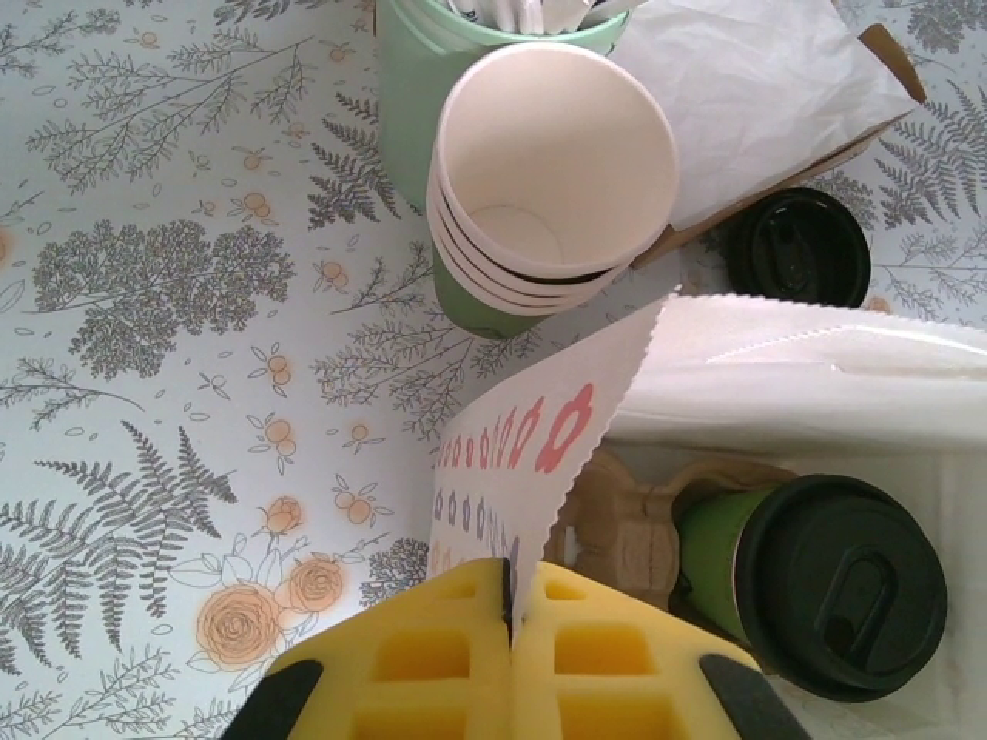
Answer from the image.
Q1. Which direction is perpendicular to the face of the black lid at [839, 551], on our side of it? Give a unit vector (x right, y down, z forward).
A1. x=-0.05, y=-0.17, z=-0.98

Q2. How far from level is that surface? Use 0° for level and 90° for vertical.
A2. 12°.

